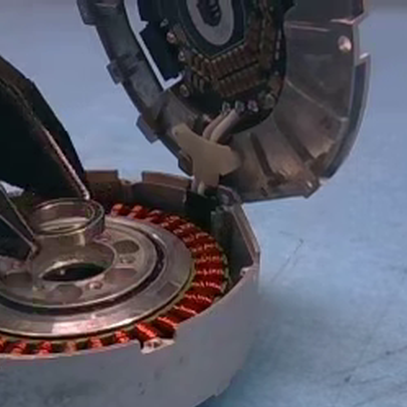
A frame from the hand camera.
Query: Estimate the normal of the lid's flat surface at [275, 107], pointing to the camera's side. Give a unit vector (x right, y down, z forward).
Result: x=-0.72, y=0.38, z=-0.58
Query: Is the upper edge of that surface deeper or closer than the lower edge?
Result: Closer.
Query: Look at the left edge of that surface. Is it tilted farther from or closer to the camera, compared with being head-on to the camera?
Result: Farther.
